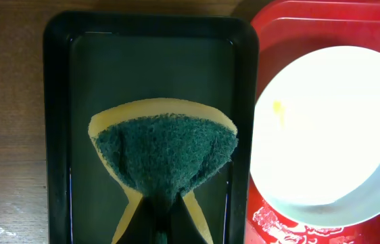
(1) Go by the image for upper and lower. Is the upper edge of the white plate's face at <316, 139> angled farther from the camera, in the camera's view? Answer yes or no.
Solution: No
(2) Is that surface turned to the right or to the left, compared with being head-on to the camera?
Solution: Right
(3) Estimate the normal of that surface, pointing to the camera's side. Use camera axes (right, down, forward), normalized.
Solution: x=0.14, y=0.12, z=-0.98
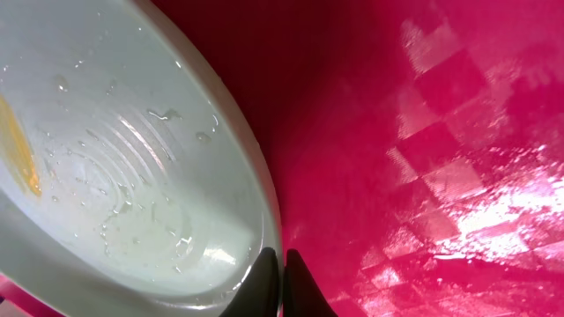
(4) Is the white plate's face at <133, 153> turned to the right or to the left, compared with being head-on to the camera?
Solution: Left
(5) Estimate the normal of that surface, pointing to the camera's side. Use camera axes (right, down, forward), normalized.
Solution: x=-0.27, y=0.48, z=-0.83
